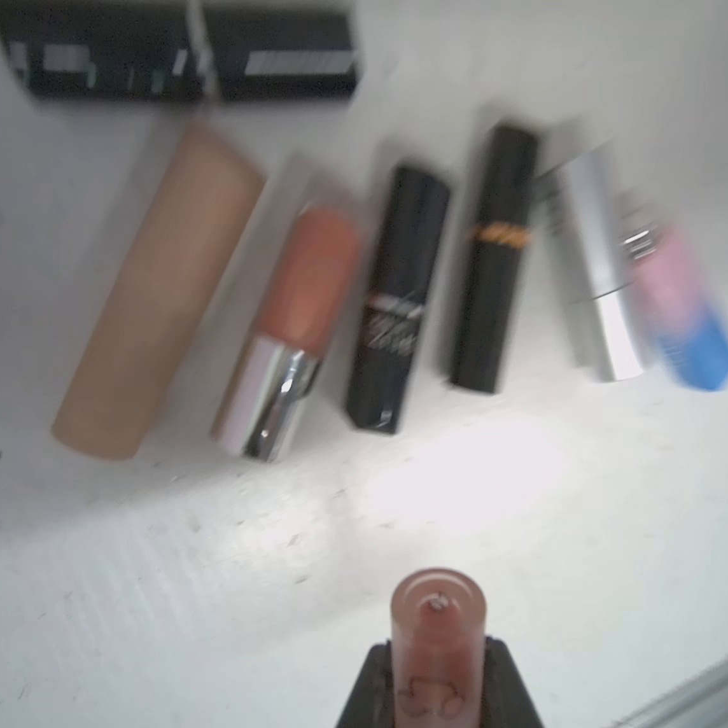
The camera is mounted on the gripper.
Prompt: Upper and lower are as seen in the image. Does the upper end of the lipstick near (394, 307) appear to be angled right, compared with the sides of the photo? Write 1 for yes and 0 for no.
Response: 1

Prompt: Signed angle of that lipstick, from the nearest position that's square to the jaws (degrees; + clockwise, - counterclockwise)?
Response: 14

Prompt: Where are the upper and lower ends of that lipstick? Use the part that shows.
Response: (422, 169) and (370, 430)

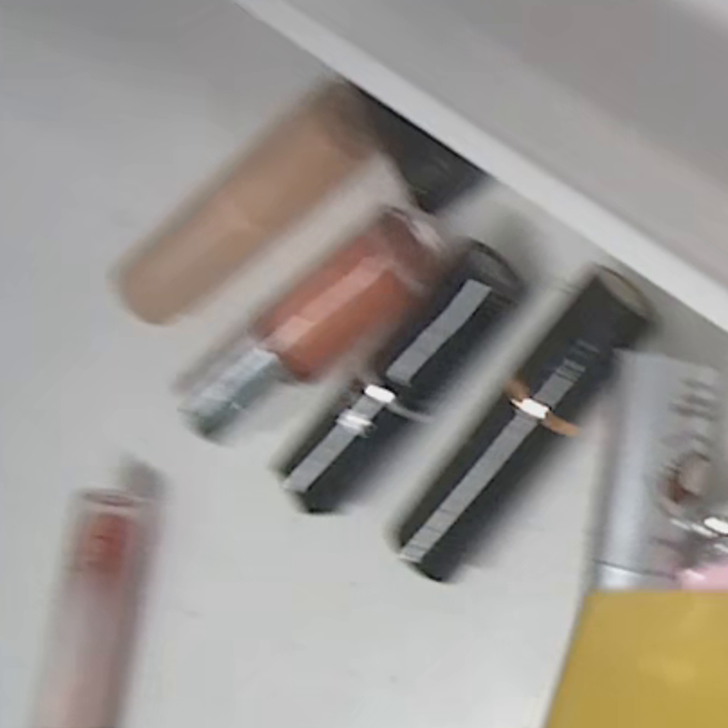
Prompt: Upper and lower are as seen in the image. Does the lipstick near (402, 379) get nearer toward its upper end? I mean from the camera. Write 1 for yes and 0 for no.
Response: 1

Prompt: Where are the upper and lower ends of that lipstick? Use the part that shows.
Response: (504, 259) and (298, 503)

